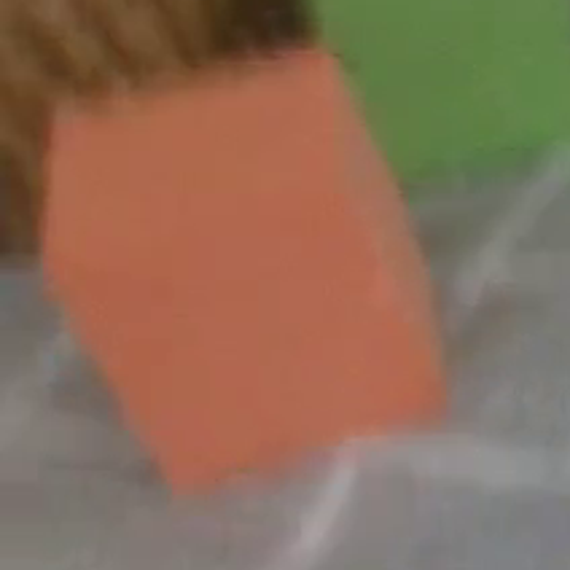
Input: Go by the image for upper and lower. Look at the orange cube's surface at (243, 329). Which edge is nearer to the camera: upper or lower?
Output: Upper.
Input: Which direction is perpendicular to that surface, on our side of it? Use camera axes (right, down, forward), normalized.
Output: [0.21, 0.53, -0.82]
